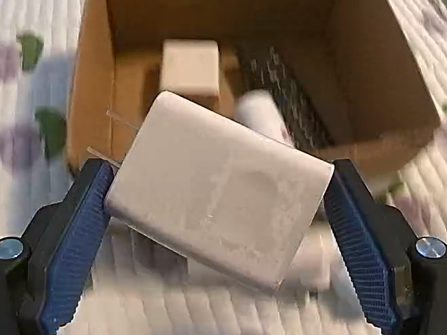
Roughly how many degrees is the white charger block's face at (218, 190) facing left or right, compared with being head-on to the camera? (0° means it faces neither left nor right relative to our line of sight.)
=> Left by 5°.
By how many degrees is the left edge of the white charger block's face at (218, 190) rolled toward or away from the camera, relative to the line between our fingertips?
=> Away by 6°.
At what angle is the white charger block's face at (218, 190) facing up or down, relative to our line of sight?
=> Up by 3°.
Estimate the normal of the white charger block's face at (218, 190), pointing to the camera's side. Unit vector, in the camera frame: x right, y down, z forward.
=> x=-0.08, y=-0.11, z=-0.99
